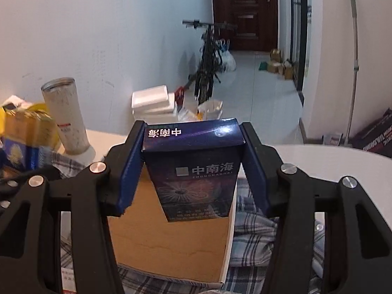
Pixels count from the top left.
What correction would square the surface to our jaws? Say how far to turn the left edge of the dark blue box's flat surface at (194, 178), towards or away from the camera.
turn it away from the camera by 3°
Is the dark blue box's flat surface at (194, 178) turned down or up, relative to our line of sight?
down
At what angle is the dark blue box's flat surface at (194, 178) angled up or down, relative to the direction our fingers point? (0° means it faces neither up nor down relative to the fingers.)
down by 14°
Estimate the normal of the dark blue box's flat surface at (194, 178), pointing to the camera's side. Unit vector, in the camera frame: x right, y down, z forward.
(0.07, 0.75, -0.66)
